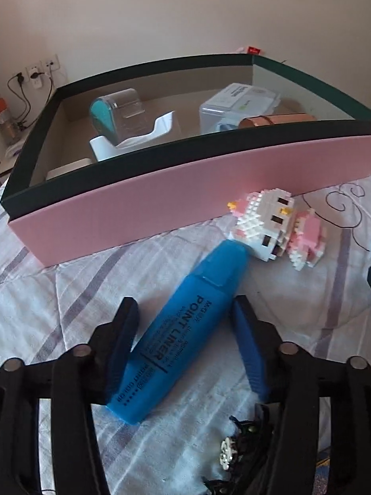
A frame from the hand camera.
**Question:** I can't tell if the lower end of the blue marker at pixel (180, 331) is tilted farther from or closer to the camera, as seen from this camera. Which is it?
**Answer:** closer

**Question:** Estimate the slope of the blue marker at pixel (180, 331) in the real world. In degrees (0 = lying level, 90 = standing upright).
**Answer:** 3 degrees

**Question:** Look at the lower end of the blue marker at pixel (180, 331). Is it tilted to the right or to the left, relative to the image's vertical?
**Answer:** left

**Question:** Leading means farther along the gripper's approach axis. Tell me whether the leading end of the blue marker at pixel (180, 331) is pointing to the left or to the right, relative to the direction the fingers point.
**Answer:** right

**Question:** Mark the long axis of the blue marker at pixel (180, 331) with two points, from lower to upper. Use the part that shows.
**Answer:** (118, 417) and (237, 241)

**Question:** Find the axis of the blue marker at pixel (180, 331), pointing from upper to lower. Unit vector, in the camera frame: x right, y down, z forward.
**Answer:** [-0.54, 0.73, -0.43]

